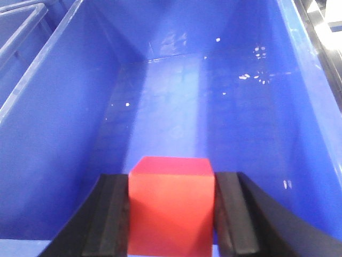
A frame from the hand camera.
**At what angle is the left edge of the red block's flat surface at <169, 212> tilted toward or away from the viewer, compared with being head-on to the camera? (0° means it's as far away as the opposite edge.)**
1° away from the viewer

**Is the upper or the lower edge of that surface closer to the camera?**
The upper edge

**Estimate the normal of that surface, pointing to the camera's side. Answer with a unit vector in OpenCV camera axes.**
(-0.02, 0.11, -0.99)

